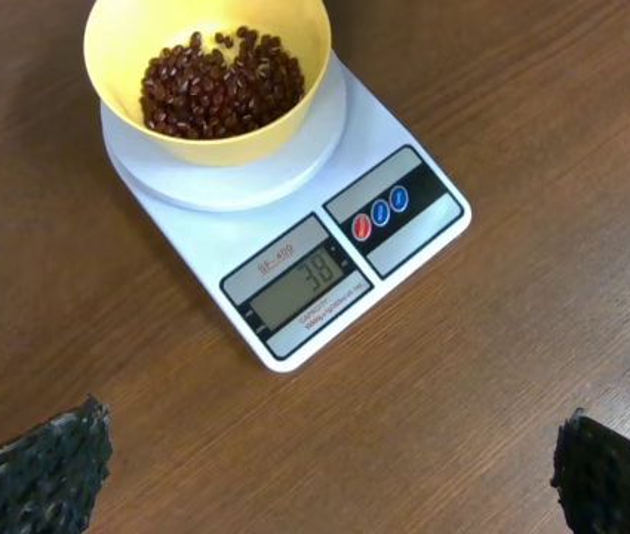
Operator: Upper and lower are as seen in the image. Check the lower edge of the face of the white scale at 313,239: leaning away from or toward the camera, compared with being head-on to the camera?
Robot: Toward
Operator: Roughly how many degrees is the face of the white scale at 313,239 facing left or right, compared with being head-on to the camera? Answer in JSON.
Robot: {"direction": "right", "degrees": 3}
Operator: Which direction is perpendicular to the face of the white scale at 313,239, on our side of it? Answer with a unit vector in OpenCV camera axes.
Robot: x=0.06, y=-0.21, z=-0.98
